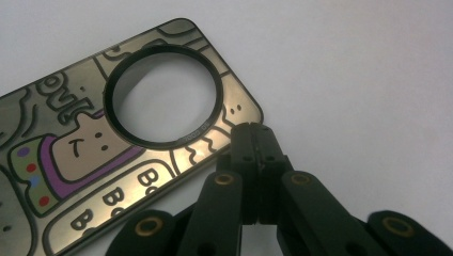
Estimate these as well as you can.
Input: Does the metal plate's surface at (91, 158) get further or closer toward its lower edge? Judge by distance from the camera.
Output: Closer
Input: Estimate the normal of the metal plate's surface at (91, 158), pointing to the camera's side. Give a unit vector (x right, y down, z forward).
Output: (0.08, -0.36, -0.93)
